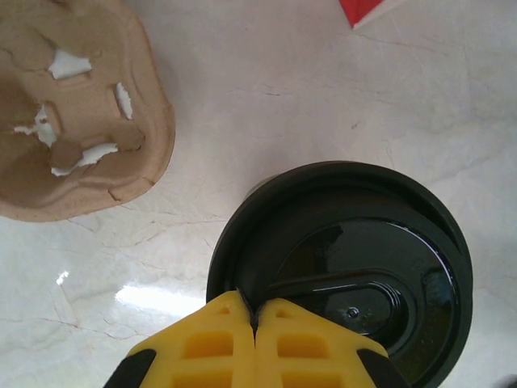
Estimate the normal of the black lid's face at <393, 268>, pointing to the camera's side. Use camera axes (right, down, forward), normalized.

(0.08, 0.26, -0.96)

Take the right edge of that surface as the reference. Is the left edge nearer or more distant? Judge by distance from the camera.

nearer

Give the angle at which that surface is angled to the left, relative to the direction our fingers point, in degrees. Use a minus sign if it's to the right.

-4

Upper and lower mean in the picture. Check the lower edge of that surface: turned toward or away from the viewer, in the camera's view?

away

